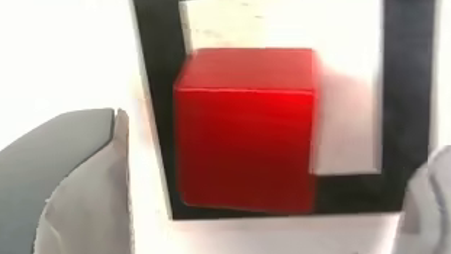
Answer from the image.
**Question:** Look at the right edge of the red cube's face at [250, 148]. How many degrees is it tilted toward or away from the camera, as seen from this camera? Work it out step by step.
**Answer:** Normal (right, down, forward): [-0.16, 0.41, -0.90]
Result: 8° toward

